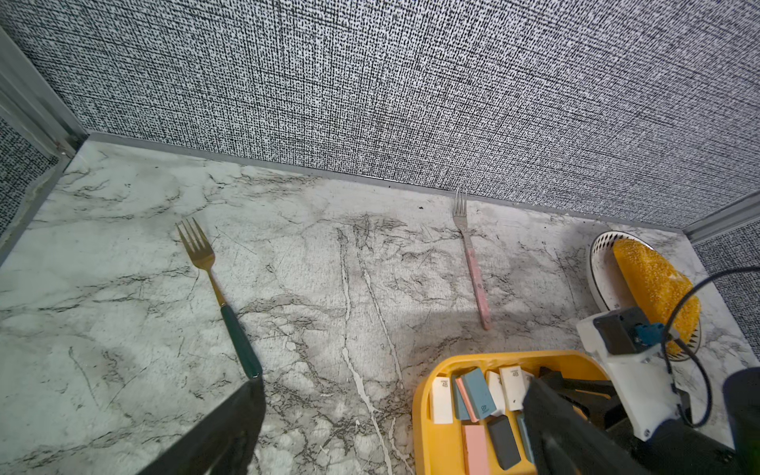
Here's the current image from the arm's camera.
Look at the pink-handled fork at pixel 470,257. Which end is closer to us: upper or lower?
Lower
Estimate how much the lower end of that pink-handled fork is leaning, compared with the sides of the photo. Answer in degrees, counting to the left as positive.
-14
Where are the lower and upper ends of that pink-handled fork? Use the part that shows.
489,330 and 453,188
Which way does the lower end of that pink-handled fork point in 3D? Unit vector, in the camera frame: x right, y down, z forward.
(0.08, 0.87, -0.49)
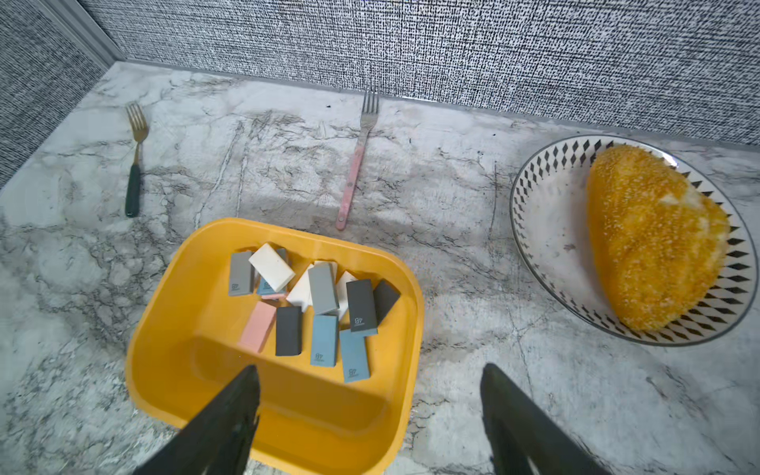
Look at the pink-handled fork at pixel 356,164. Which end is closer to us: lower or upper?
Lower
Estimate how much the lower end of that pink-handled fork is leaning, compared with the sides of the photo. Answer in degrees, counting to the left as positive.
15
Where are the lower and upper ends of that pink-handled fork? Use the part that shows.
339,230 and 375,91
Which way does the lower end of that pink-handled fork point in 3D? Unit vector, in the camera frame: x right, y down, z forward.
(-0.18, 0.89, -0.42)
